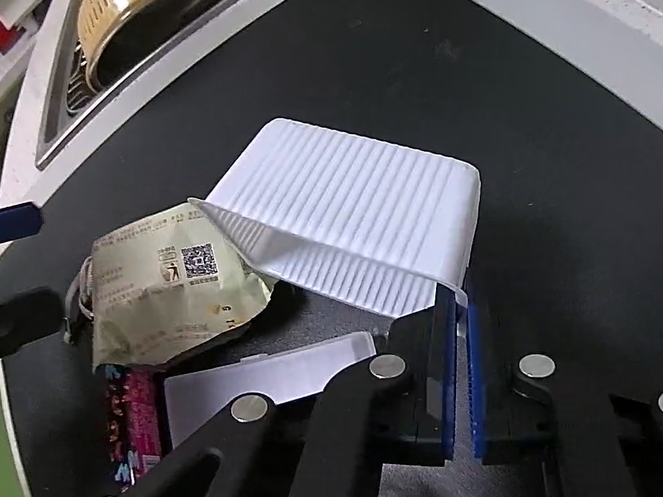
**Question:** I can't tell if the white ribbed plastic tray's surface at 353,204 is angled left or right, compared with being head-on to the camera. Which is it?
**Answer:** Left.

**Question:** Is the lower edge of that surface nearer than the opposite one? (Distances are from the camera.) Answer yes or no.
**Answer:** Yes.

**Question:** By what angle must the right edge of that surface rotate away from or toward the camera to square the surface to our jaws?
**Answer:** Turn it toward the camera by 1 degree.

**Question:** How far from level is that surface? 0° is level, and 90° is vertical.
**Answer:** 12 degrees.

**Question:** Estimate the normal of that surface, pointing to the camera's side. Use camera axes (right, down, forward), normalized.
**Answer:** (-0.21, -0.49, -0.84)

